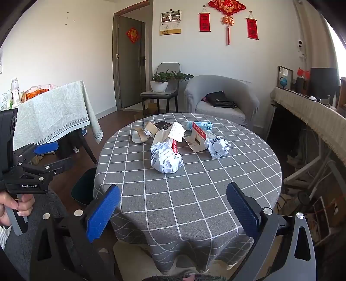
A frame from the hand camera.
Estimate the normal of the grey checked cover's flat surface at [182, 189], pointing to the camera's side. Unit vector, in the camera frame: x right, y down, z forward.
(0.00, -0.87, -0.50)

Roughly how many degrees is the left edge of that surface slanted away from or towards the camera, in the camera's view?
towards the camera by 4 degrees

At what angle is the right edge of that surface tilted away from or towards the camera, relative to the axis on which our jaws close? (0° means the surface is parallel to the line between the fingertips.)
0 degrees

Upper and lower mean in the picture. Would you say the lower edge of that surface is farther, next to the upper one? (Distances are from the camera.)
no

